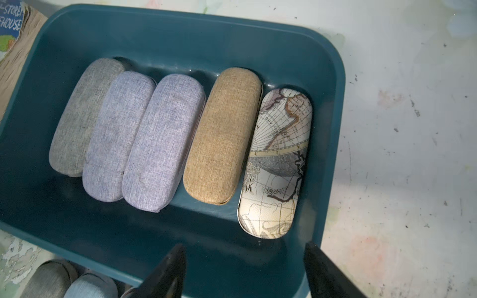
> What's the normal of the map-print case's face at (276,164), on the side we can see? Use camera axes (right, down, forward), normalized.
(-0.01, -0.13, -0.99)
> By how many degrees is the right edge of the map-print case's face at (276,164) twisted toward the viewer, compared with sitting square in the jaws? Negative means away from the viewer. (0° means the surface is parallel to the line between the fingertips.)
0
